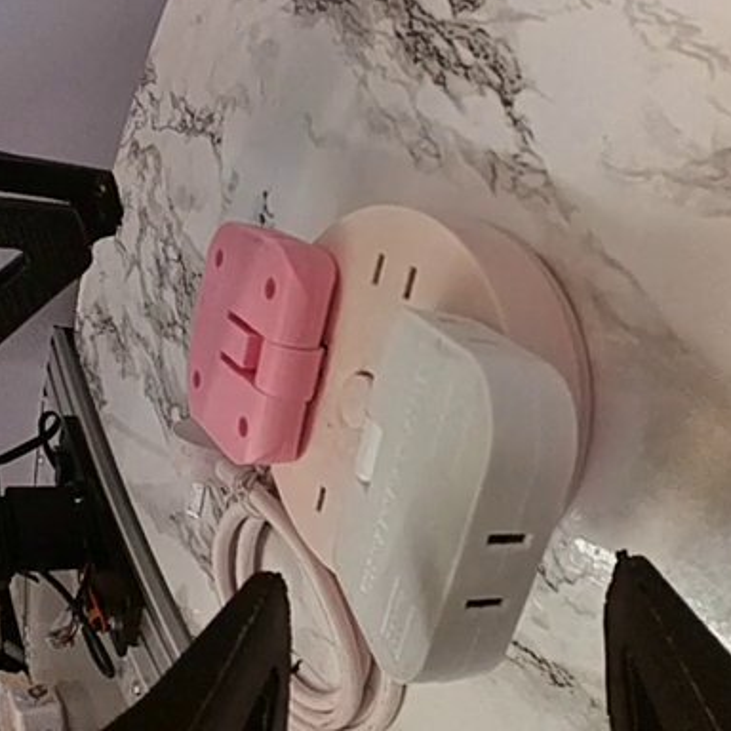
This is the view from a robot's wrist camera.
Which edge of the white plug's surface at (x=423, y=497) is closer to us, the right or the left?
right

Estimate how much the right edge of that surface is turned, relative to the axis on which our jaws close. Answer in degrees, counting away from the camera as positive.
-61

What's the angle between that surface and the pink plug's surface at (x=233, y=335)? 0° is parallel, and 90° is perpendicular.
19 degrees

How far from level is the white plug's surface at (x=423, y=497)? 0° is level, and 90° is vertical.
18 degrees

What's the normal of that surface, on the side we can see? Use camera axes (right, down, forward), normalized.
(-0.92, -0.13, -0.38)

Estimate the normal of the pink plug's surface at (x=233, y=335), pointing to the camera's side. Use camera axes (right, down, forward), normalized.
(-0.77, -0.03, -0.64)

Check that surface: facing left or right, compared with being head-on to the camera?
left

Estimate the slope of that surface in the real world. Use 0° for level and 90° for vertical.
1 degree

